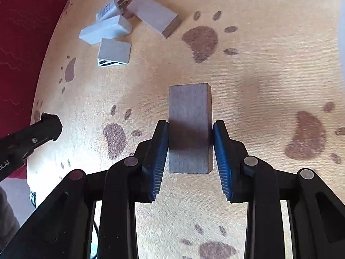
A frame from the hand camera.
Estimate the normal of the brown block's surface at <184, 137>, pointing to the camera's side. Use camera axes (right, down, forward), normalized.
[-0.16, -0.04, -0.99]
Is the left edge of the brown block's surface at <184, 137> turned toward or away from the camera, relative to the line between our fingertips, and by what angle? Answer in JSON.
{"direction": "away", "degrees": 3}
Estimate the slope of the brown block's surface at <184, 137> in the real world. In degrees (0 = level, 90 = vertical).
18°
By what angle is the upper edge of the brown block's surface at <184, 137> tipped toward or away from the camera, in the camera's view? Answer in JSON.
{"direction": "none", "degrees": 0}
